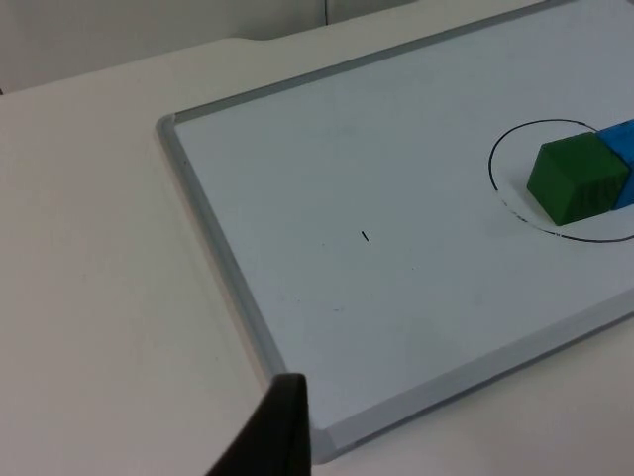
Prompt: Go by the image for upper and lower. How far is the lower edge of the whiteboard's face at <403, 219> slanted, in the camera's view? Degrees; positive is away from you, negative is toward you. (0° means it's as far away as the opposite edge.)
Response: -43

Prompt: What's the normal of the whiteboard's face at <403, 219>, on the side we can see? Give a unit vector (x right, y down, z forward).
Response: (-0.05, -0.66, -0.75)

